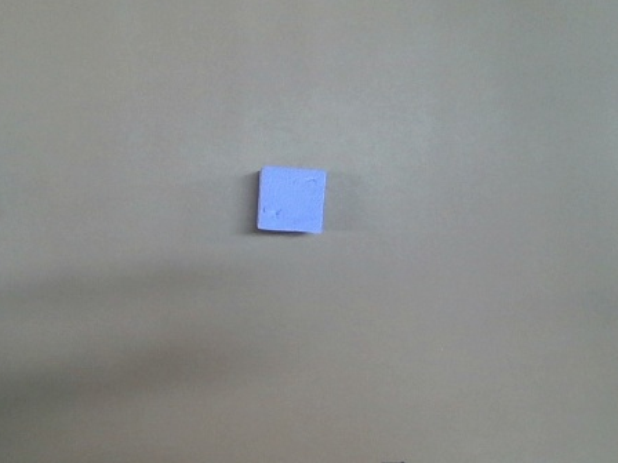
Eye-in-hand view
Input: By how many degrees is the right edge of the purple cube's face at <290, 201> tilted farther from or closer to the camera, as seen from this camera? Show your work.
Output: Normal (right, down, forward): x=0.13, y=0.04, z=-0.99
Result: 6° farther.
